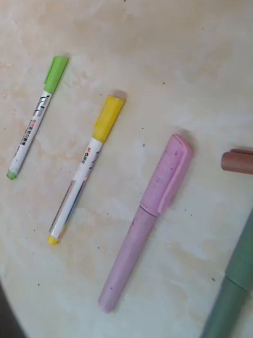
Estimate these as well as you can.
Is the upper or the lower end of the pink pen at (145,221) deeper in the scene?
lower
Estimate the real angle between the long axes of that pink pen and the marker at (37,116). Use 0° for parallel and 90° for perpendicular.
5°
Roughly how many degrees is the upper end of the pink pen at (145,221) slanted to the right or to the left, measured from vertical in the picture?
26° right
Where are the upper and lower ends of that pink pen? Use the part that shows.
(185,138) and (102,309)
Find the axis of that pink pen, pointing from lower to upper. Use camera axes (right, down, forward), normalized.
x=0.48, y=-0.86, z=-0.18
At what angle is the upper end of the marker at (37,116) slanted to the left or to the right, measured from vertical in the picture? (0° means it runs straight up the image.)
23° right
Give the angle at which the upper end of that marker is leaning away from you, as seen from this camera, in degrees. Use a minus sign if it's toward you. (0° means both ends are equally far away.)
-6
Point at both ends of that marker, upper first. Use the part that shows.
(63,55) and (10,179)
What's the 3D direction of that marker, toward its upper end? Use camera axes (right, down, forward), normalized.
x=0.44, y=-0.89, z=-0.11
